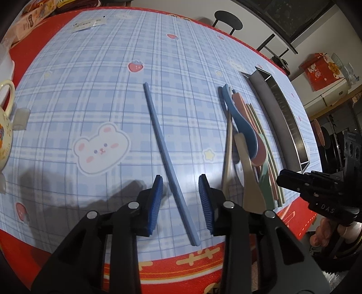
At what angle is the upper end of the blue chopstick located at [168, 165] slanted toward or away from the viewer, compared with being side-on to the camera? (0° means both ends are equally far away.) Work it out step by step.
Ends: upper [144, 82]; lower [196, 246]
Axis, lower to upper (right, down, forward): (-0.31, -0.93, 0.18)
Result: 7° away from the viewer

